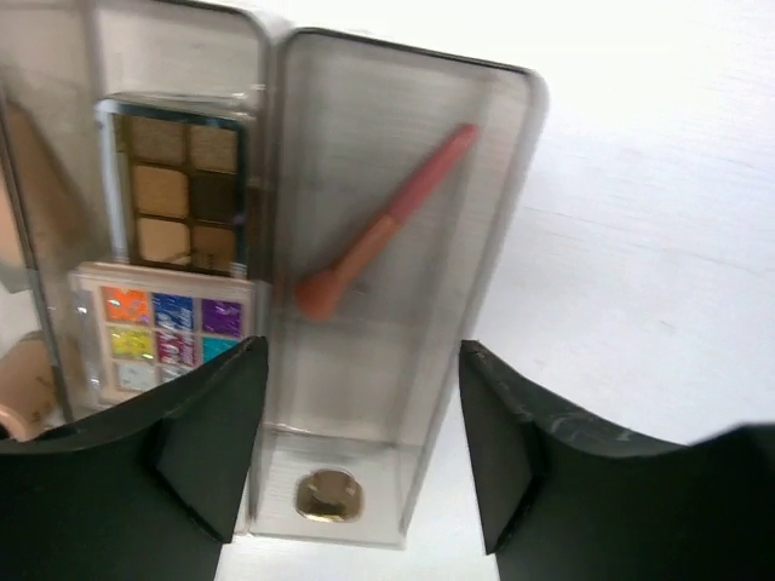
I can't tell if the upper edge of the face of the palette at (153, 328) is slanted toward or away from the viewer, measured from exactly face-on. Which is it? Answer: toward
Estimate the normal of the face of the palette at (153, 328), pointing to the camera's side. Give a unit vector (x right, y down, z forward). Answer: [0.03, 0.52, -0.85]
